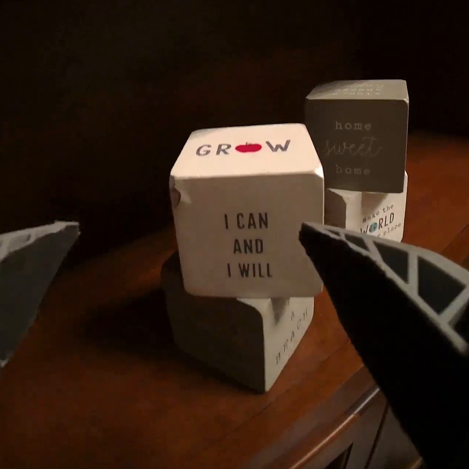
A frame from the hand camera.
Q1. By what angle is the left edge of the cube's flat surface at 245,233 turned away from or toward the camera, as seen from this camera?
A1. 0 degrees

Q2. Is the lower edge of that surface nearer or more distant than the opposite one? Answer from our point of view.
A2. more distant

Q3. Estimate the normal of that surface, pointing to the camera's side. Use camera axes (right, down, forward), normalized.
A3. (-0.03, 0.57, -0.82)

